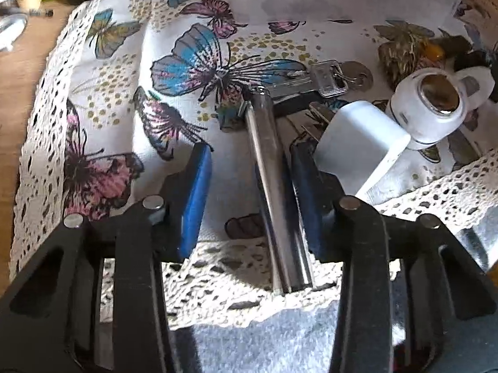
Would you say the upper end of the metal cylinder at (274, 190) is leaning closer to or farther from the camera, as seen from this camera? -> Farther.
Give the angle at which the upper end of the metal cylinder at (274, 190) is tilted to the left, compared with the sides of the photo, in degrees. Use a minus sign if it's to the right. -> 12
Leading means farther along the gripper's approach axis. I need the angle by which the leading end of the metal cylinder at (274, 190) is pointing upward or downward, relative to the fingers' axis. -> Up by 31 deg.
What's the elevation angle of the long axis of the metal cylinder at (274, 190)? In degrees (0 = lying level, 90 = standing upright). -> 1 deg.
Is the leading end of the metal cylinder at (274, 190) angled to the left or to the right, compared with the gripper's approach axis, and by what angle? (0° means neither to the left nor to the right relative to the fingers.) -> Left by 10 deg.
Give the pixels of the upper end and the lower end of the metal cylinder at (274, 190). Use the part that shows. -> (253, 86) and (296, 291)
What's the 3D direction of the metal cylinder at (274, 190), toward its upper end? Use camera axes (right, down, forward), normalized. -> [-0.14, -0.92, 0.37]
